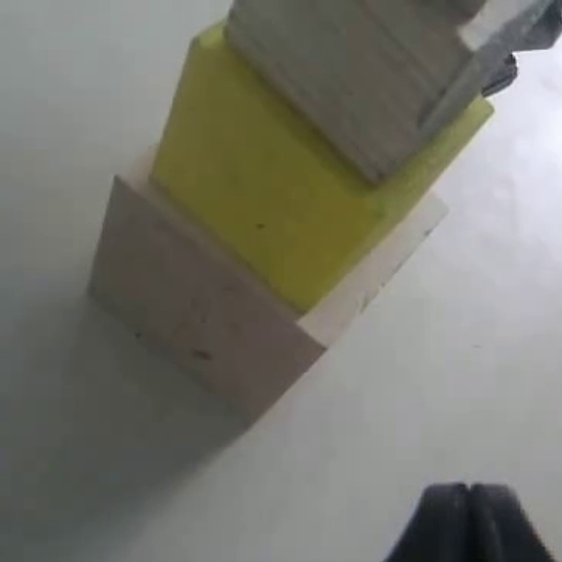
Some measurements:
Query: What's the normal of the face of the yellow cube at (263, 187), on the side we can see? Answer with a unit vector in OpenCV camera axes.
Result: [-0.57, 0.59, -0.57]
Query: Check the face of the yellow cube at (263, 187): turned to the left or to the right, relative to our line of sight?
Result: To the left
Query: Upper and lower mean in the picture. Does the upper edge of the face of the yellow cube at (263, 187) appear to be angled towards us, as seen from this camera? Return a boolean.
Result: True
